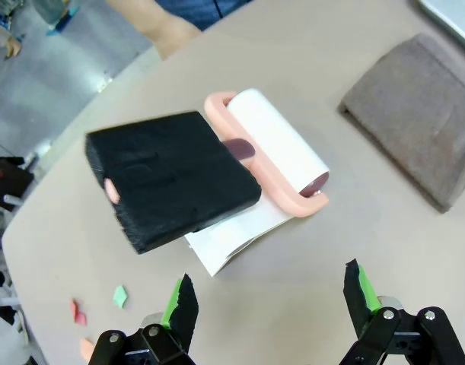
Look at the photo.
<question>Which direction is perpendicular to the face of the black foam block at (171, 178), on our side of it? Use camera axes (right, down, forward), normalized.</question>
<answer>x=0.39, y=-0.55, z=-0.74</answer>
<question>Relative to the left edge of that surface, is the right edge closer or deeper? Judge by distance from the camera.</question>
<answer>deeper</answer>
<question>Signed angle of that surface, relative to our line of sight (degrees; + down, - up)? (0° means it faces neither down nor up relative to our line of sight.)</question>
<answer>-35</answer>
